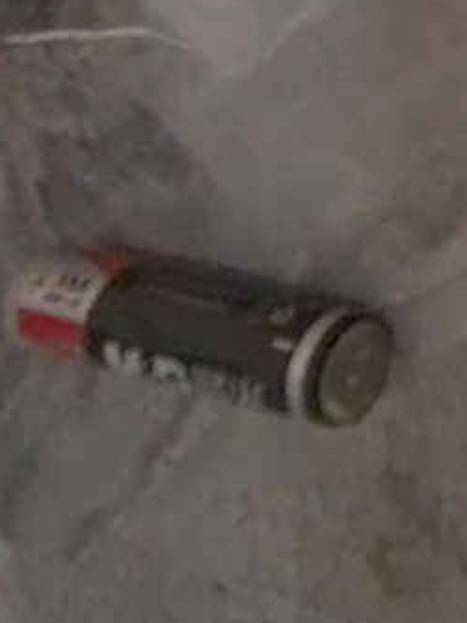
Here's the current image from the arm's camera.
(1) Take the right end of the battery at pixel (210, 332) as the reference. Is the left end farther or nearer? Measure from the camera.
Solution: Farther.
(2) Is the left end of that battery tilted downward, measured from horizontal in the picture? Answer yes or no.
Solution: No.
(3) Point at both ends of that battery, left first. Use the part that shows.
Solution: (16, 281) and (385, 379)
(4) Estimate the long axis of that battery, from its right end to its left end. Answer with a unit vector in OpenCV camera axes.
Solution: x=-0.69, y=-0.24, z=0.69
